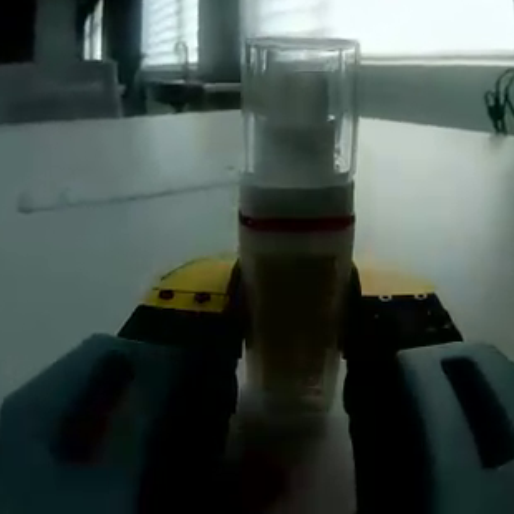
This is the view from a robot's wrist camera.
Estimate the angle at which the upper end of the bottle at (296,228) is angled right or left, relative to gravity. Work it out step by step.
Ends: upper (289,37); lower (299,415)
Axis, lower to upper (right, down, forward): (-0.05, -0.92, -0.40)
Up: (-0.03, -0.87, -0.50)
Result: Left by 2°
